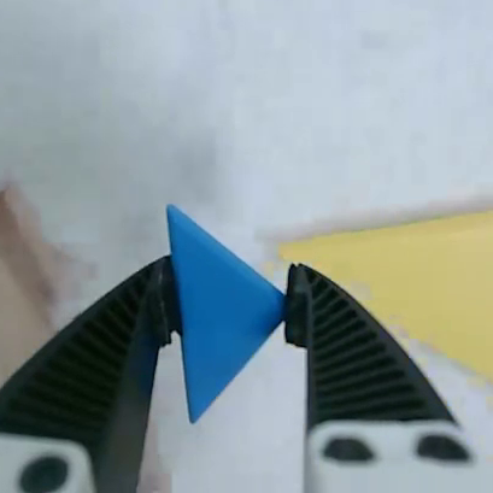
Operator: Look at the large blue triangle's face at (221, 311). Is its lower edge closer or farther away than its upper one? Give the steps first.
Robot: Normal (right, down, forward): x=0.03, y=0.41, z=-0.91
Result: Farther away
